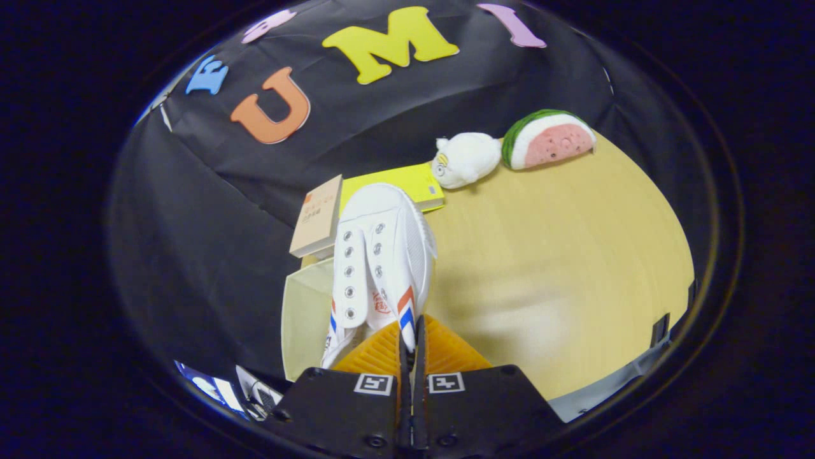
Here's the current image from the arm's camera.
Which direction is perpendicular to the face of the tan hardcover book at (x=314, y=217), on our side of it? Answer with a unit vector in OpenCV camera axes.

x=-0.43, y=-0.49, z=-0.76

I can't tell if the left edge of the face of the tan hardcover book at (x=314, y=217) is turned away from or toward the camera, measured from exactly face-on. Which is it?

away from the camera

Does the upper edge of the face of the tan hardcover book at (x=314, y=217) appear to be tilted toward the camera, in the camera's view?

no

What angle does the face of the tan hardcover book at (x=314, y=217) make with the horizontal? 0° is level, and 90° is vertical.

6 degrees

